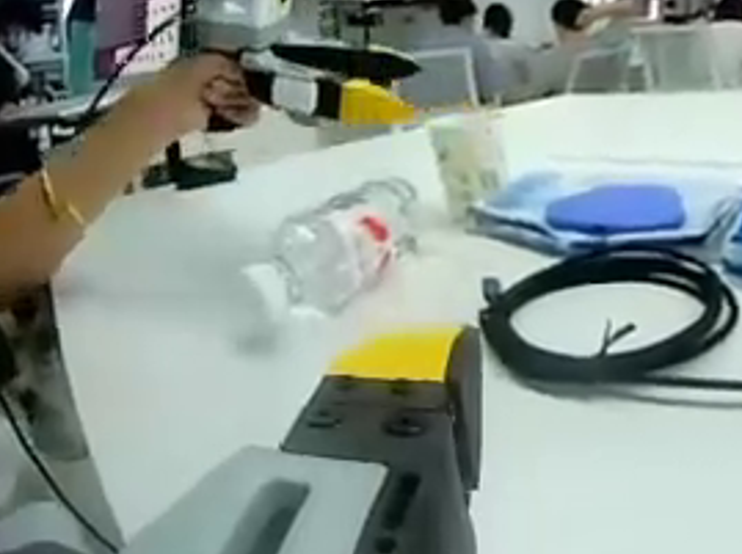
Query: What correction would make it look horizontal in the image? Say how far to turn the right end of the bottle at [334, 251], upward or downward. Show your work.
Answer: Ends: right [415, 191]; left [255, 311]
Result: Turn it 37 degrees down
